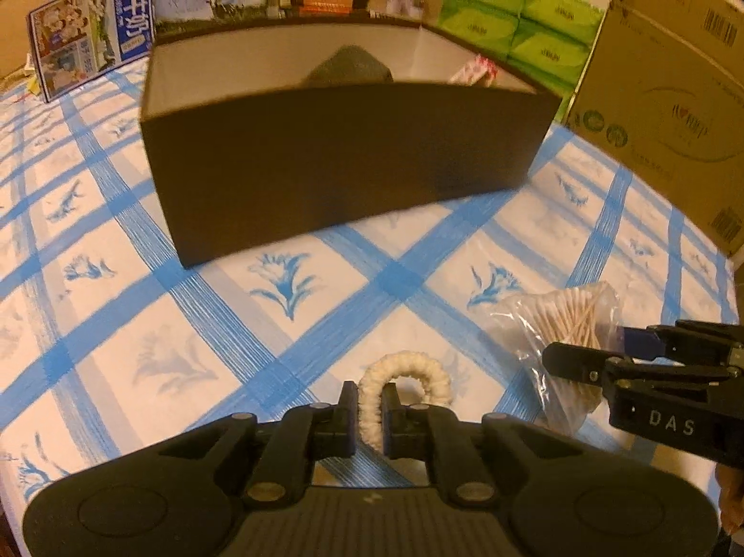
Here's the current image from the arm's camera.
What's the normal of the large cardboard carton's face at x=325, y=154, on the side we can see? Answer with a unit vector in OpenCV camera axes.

[0.45, 0.74, -0.50]

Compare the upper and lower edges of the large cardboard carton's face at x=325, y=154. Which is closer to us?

upper

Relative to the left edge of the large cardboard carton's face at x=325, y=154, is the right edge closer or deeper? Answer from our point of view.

deeper

